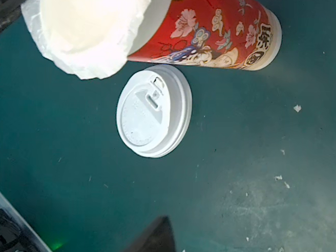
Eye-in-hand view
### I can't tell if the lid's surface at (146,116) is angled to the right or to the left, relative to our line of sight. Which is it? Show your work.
Normal (right, down, forward): (-0.71, 0.03, -0.71)
Result: to the left

